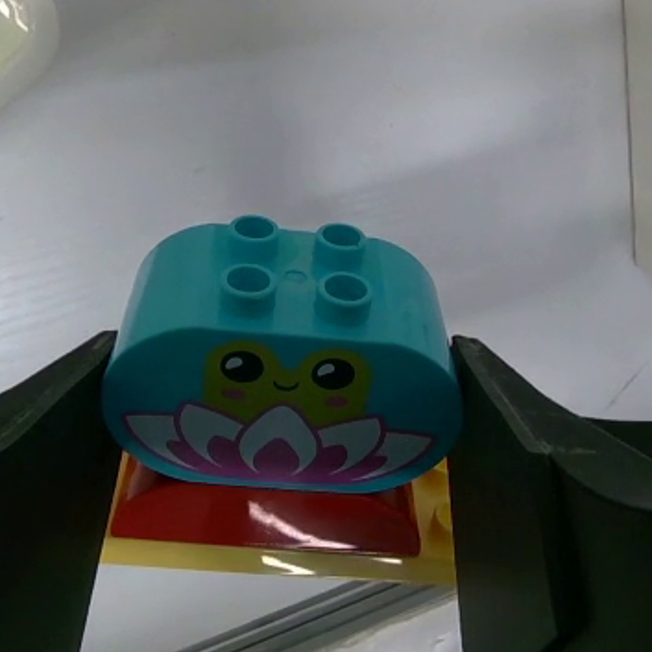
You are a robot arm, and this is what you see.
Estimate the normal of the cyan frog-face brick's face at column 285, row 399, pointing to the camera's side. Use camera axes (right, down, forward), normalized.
x=0.03, y=0.58, z=-0.82
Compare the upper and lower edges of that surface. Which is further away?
The lower edge
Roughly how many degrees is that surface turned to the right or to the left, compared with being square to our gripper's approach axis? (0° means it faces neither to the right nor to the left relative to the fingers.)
1 degree to the right
